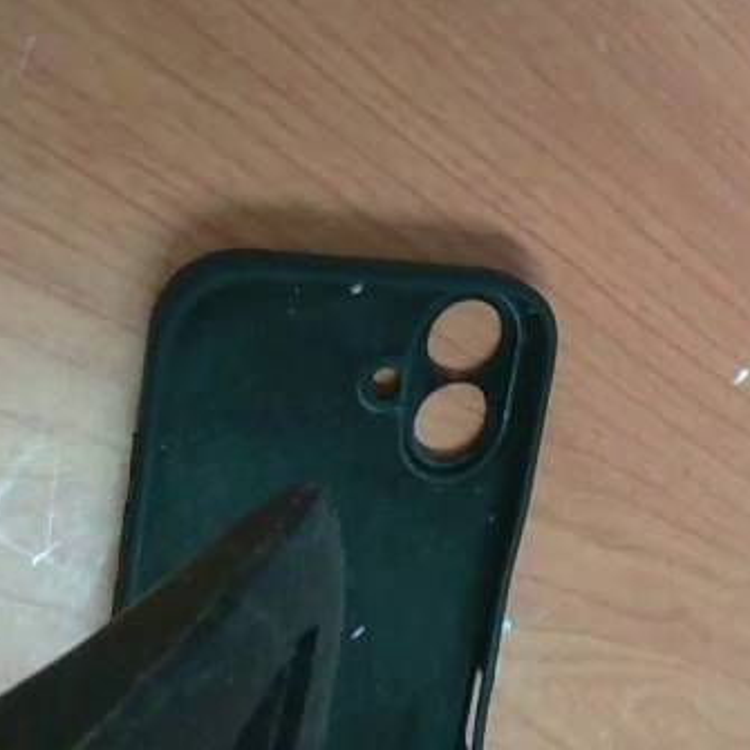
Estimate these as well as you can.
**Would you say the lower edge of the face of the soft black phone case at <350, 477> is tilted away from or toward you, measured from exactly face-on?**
away

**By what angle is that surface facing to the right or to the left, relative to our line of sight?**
right by 21 degrees

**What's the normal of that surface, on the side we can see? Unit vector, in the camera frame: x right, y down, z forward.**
[0.33, 0.36, -0.87]

